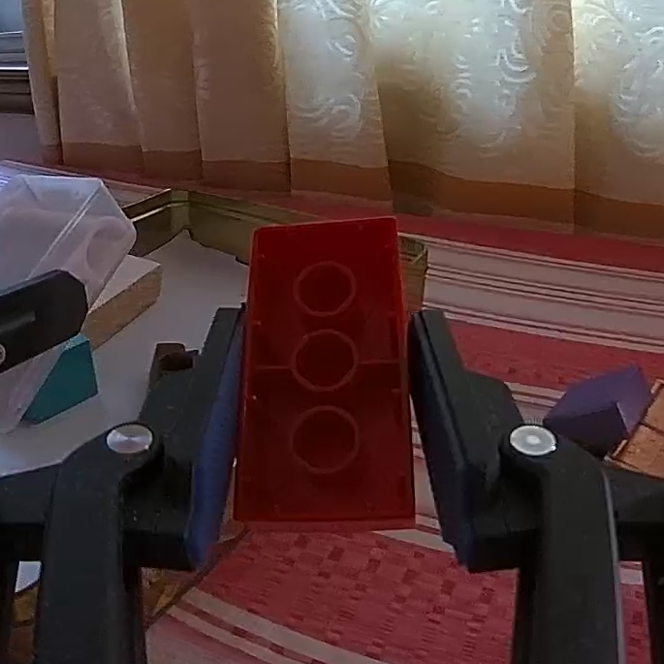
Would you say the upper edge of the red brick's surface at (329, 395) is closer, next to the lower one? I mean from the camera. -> no
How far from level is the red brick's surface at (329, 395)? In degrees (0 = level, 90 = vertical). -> 40 degrees
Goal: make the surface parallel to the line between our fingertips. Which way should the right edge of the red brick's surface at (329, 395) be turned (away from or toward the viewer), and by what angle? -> turn it 7 degrees away from the viewer
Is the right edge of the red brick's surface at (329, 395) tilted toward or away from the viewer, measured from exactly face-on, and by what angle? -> 7 degrees toward
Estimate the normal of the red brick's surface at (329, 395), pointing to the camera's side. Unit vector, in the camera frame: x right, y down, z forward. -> (-0.11, -0.31, -0.95)
